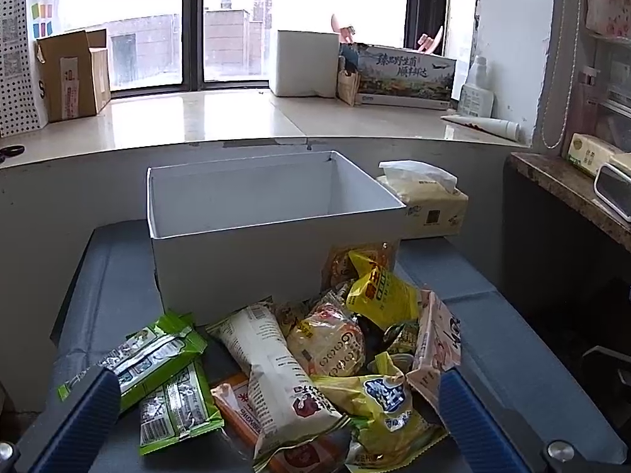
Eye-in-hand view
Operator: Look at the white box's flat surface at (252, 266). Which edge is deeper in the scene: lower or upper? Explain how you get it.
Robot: Normal (right, down, forward): [0.38, 0.48, -0.79]
Result: lower
